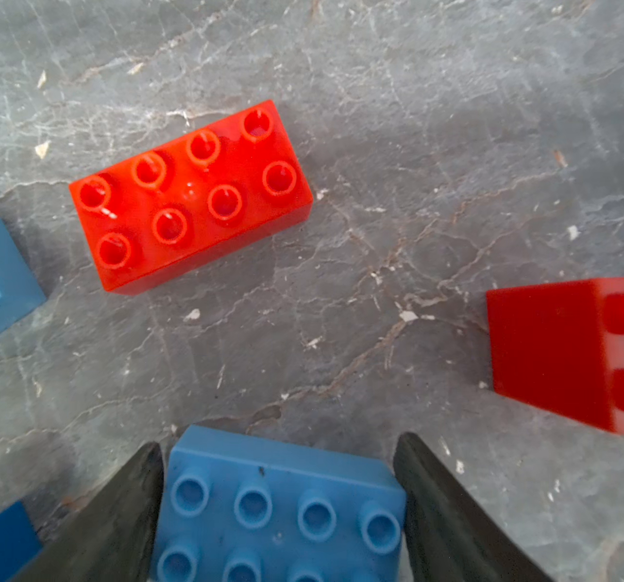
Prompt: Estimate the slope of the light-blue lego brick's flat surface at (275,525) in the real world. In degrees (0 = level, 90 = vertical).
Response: 3°.

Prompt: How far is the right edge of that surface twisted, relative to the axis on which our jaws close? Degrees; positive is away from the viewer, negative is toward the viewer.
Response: 3

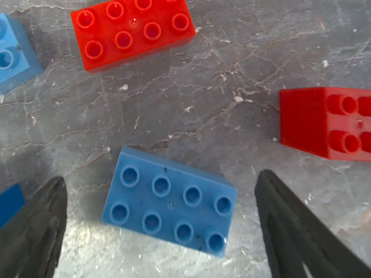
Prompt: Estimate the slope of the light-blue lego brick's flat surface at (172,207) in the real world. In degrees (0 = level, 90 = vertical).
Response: 5°.

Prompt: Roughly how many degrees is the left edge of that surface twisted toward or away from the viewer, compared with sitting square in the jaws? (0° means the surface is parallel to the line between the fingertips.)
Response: Toward by 5°.

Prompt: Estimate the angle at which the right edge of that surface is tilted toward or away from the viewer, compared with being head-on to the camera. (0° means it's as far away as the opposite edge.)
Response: Away by 8°.

